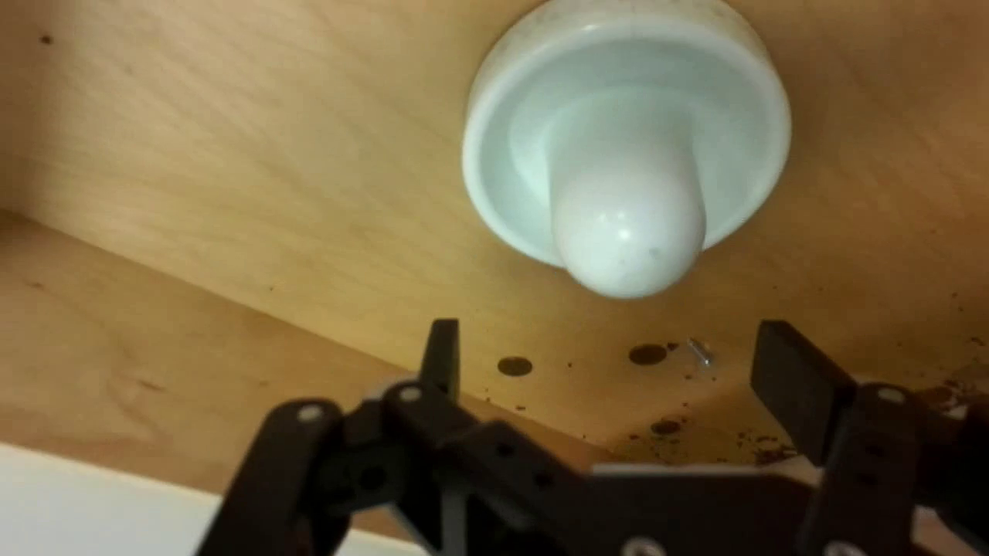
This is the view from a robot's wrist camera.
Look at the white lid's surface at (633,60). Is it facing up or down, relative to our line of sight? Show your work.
Normal (right, down, forward): x=-0.05, y=0.74, z=-0.67
Result: Down

